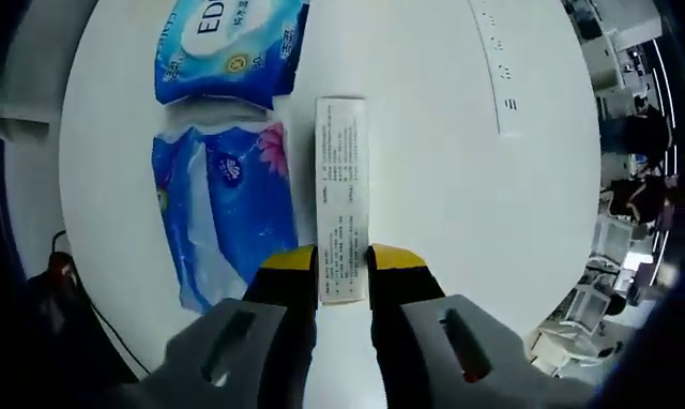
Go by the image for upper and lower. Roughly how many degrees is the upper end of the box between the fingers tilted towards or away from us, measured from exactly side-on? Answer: 6 degrees towards us.
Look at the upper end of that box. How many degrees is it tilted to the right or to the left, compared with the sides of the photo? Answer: 1 degree to the left.
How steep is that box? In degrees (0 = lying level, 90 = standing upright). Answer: 4 degrees.
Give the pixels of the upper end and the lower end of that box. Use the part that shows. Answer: (341,97) and (343,303)
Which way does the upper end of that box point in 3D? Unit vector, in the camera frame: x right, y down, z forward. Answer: (-0.01, -0.99, -0.10)
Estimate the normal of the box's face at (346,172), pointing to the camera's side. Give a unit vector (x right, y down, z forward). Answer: (0.13, 0.12, -0.98)
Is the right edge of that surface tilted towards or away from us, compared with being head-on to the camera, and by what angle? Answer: 8 degrees away from us.
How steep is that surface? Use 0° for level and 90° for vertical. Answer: 5 degrees.
